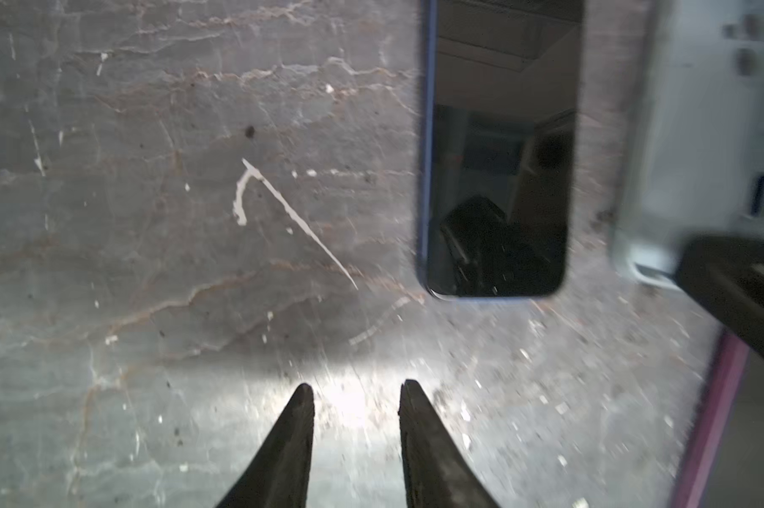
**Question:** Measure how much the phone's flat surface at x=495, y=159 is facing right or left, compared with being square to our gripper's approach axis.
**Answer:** right by 8°

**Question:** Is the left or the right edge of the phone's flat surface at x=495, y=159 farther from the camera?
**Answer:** right

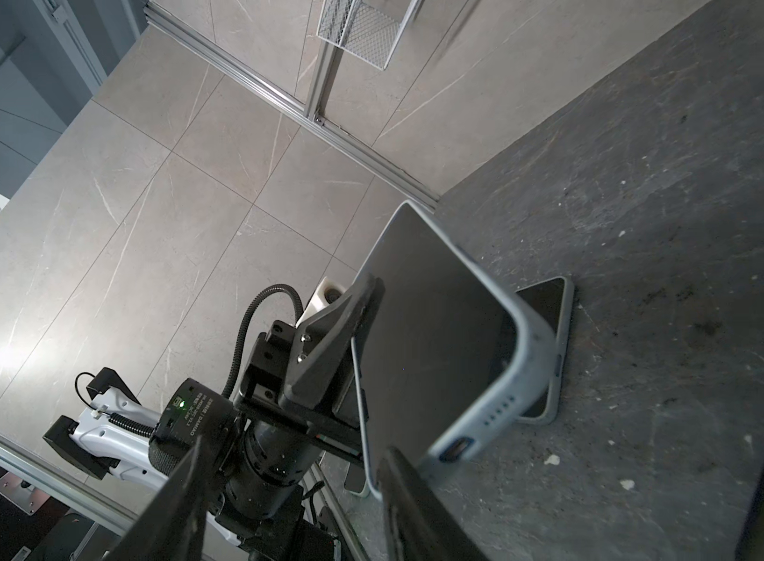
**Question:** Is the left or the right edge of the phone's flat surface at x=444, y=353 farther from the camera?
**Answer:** left

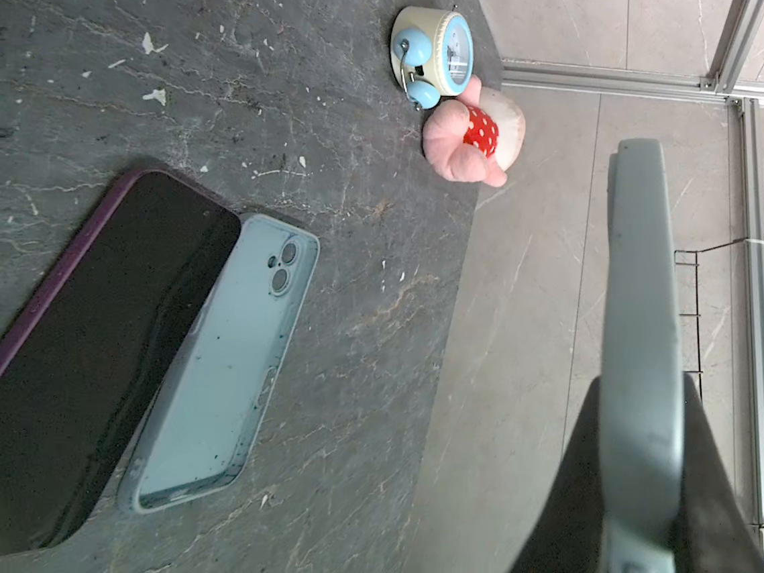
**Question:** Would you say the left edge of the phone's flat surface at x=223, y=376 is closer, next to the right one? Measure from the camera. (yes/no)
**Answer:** yes

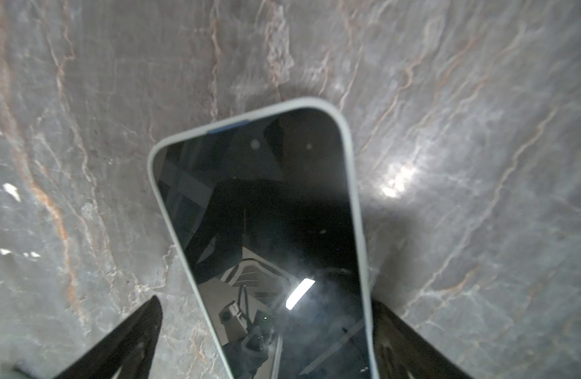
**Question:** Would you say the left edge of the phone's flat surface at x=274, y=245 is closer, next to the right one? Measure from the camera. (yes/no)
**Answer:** no

